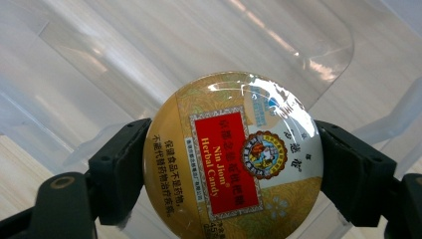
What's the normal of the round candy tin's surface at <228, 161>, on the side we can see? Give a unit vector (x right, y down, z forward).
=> [0.05, -0.06, -1.00]
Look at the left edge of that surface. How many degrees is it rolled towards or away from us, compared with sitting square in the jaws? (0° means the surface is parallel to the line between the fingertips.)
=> Towards us by 2 degrees.
